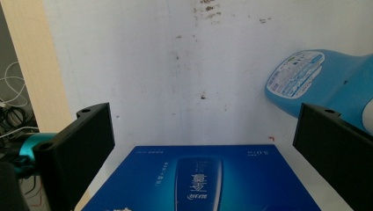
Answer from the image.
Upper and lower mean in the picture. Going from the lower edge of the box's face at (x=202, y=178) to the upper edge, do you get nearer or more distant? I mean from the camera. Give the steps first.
Normal (right, down, forward): x=-0.05, y=-0.97, z=-0.24
Result: More distant
